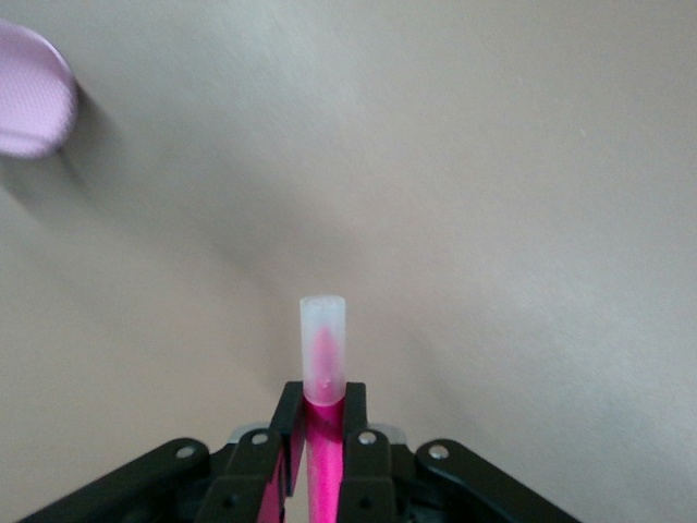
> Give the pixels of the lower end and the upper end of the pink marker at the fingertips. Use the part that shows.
[324, 522] and [322, 295]
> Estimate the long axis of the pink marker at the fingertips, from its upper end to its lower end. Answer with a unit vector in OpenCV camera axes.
x=-0.01, y=0.98, z=0.19
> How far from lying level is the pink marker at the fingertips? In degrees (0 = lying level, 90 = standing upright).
3 deg
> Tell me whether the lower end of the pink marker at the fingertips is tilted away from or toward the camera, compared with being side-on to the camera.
Away
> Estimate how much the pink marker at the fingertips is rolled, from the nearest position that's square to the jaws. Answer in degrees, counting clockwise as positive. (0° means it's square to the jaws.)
2
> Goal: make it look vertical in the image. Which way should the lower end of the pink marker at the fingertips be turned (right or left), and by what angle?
0 deg
